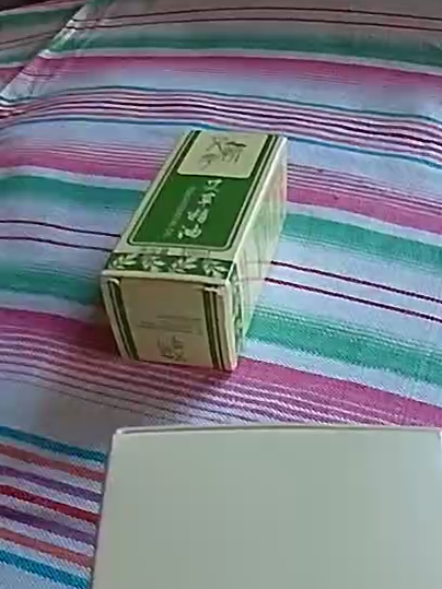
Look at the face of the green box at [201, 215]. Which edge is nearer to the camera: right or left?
Right.

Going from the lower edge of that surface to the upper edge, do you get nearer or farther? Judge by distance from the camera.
Farther.

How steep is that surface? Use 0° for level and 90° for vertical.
1 degree.

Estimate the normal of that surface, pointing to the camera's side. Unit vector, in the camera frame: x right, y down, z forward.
[-0.09, -0.72, -0.69]

